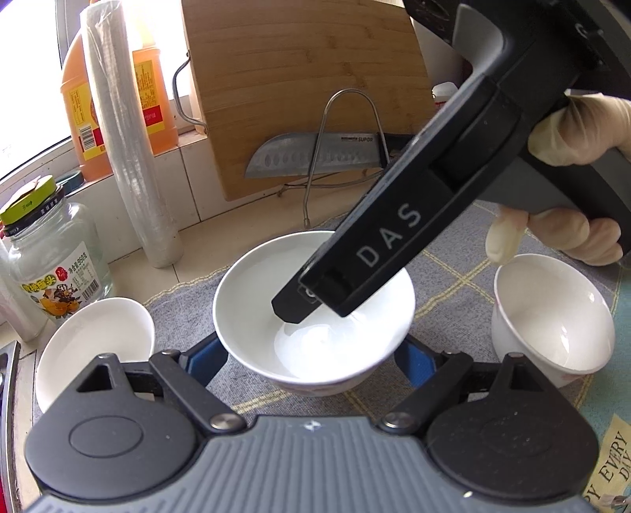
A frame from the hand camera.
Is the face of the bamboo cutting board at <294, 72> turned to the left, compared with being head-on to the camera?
no
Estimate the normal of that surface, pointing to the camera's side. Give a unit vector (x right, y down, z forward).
x=0.48, y=0.20, z=-0.85
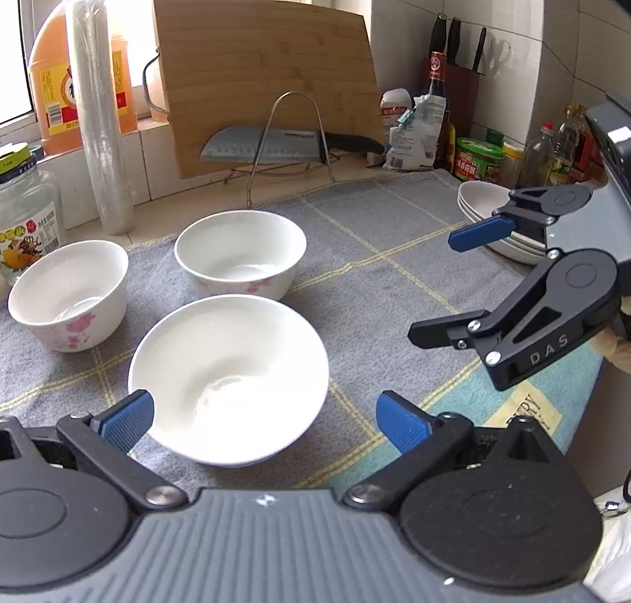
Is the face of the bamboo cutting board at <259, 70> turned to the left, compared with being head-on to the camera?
no
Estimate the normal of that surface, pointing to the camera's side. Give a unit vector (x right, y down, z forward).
x=0.61, y=0.30, z=-0.74
